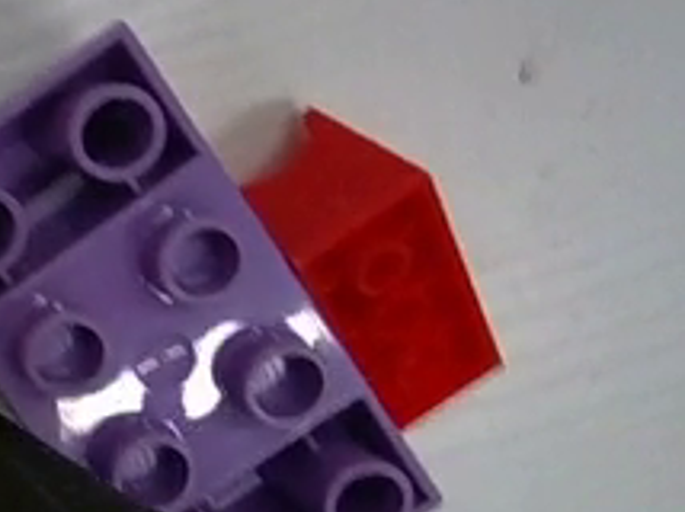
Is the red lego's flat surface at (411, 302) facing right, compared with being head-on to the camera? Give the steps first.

Normal (right, down, forward): x=0.66, y=0.27, z=-0.70
Result: Yes.

